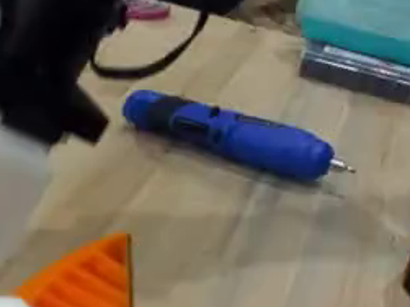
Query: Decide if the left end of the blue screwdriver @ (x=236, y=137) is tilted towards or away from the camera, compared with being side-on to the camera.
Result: Away from the camera
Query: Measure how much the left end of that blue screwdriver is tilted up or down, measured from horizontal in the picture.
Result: 17° up
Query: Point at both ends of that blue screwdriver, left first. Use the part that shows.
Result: (x=124, y=102) and (x=352, y=173)
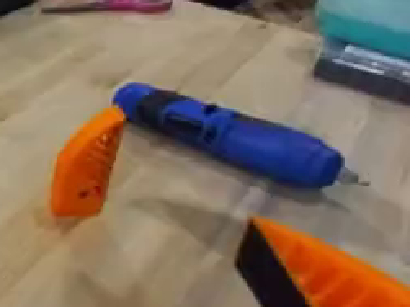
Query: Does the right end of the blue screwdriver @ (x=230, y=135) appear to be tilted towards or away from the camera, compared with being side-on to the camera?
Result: Towards the camera
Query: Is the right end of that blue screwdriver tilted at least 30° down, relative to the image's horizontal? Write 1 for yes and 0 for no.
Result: 0
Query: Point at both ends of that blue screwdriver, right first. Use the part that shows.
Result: (x=361, y=182) and (x=115, y=94)
